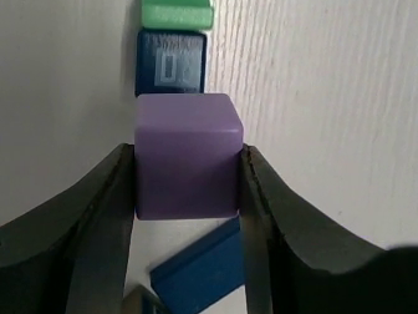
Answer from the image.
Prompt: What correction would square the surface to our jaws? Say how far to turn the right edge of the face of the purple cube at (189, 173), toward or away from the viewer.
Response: Turn it toward the viewer by 6°.

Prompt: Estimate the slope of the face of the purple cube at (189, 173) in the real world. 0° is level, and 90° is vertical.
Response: 6°.

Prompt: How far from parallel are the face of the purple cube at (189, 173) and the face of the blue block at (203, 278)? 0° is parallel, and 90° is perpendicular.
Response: 8°.

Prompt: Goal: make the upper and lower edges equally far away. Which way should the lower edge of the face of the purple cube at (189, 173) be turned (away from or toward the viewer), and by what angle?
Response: Turn it toward the viewer by 25°.

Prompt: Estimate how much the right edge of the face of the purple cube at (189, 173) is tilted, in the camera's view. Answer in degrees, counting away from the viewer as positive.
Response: 4

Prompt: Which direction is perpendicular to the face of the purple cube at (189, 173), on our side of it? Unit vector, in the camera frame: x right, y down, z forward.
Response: (0.10, 0.39, -0.92)

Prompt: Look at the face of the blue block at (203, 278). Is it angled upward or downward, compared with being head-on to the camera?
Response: Downward.

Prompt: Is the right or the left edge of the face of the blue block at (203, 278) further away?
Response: The right edge.

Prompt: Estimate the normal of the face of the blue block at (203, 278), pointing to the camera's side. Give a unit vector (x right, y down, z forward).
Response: (0.16, 0.27, -0.95)

